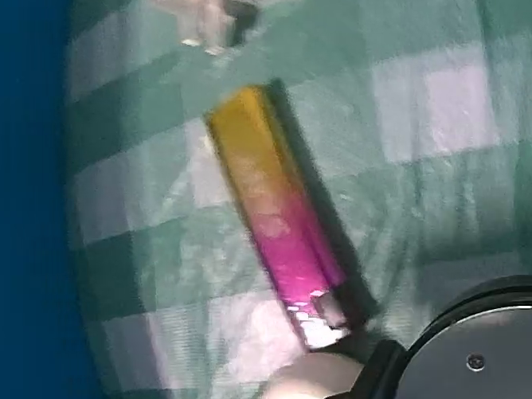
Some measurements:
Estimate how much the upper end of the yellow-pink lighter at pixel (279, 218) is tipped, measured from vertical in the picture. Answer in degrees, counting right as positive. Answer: -22
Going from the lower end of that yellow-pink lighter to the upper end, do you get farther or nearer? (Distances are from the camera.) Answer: Farther
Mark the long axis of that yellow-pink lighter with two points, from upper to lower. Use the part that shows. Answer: (234, 91) and (336, 340)
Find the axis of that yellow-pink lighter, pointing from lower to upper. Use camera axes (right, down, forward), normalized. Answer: [-0.38, -0.90, 0.19]
